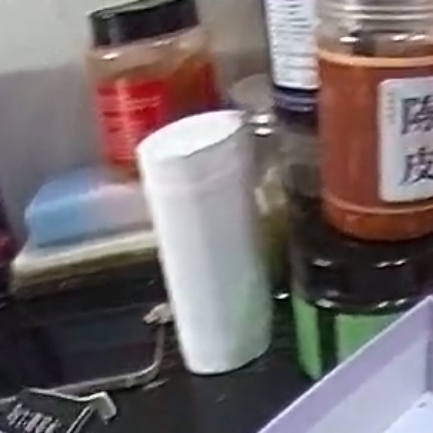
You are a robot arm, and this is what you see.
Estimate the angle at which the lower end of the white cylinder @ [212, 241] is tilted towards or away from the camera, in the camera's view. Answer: 29 deg away.
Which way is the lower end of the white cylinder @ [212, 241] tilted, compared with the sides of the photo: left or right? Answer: Right.
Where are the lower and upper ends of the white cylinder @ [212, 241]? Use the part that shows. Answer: [235, 369] and [191, 115]
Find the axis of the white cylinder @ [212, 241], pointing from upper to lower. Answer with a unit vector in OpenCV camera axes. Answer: [0.15, 0.88, 0.45]
